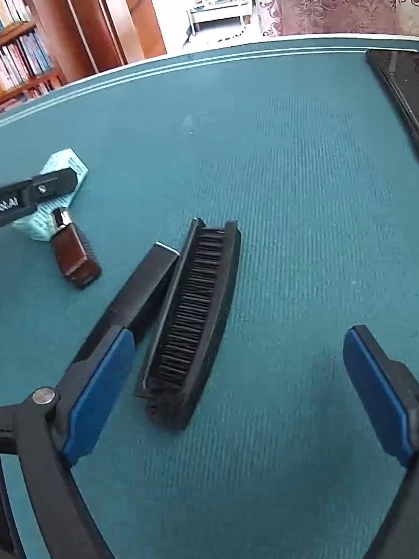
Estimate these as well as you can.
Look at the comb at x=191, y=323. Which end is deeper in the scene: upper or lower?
upper
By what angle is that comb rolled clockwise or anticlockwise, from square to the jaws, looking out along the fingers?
clockwise by 18°
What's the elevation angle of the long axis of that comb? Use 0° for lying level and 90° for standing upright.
0°
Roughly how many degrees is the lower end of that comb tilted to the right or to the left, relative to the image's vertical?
left by 16°
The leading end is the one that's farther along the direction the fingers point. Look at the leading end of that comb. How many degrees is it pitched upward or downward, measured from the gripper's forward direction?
up by 45°
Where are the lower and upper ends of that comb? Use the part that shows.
x=161, y=428 and x=222, y=217
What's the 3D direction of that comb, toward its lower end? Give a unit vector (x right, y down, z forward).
[-0.26, 0.89, -0.38]
